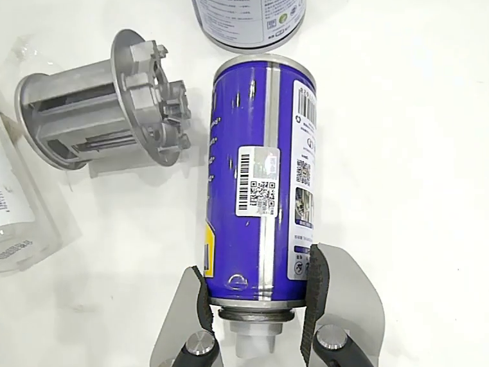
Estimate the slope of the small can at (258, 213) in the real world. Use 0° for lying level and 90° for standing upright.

6°

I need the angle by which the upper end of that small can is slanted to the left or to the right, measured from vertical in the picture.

Right by 1°

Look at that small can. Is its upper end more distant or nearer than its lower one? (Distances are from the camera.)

More distant

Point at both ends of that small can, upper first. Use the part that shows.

(261, 53) and (253, 357)

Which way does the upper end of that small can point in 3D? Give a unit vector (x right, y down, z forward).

x=0.04, y=-0.97, z=0.23

